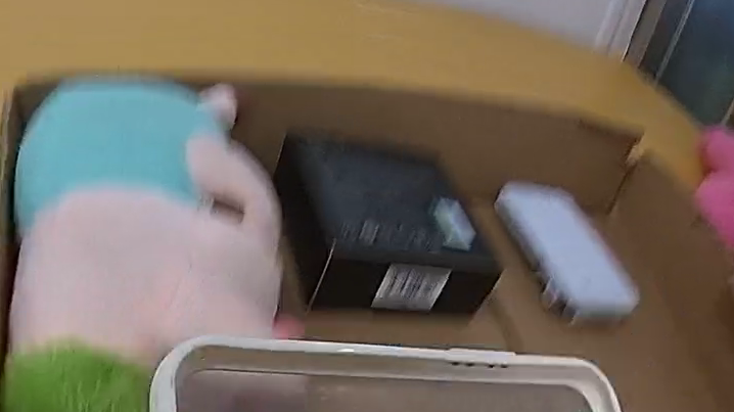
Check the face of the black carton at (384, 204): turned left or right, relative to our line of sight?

right

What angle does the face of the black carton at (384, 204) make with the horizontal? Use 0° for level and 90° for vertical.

4°

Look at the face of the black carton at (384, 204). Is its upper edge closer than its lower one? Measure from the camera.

no

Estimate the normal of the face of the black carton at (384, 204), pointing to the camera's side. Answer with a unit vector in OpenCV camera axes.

[0.34, -0.76, -0.55]

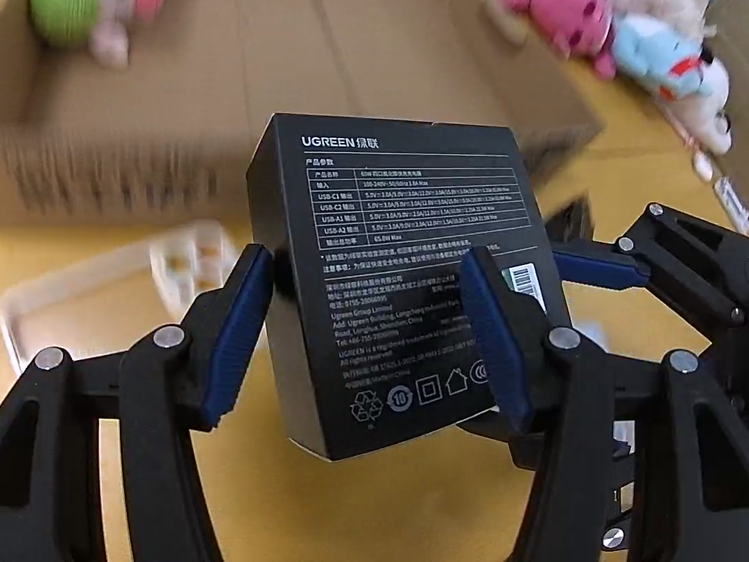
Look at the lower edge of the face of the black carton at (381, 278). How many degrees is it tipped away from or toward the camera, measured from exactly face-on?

toward by 9°

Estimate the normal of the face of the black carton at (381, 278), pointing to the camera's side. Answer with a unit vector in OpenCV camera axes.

[0.40, -0.14, -0.90]

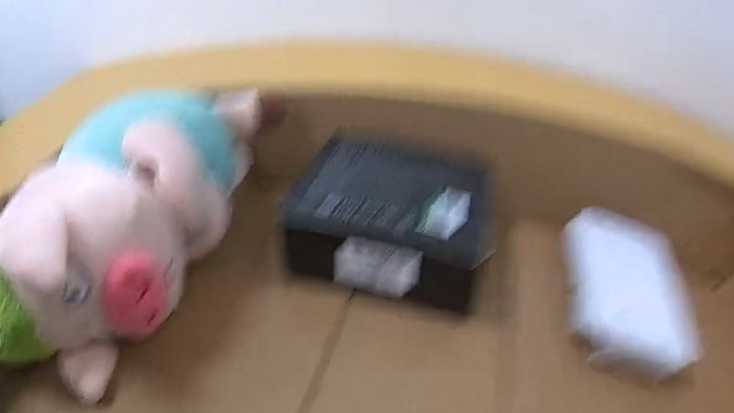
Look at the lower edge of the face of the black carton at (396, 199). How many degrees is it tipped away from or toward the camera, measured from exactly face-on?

toward by 56°

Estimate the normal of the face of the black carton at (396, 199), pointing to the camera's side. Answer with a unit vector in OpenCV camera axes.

[0.05, -0.82, -0.57]

